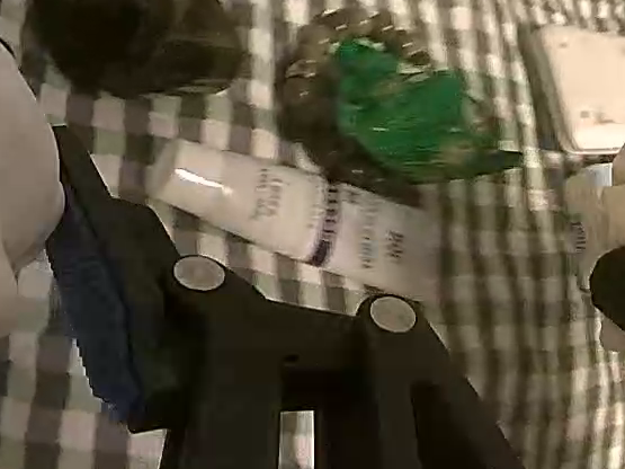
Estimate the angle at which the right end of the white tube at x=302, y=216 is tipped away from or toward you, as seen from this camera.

37 degrees away from me

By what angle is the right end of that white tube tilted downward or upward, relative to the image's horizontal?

20 degrees downward

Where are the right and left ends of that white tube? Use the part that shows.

x=443, y=265 and x=159, y=163

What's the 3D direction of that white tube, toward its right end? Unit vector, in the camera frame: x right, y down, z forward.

[0.75, 0.28, 0.60]

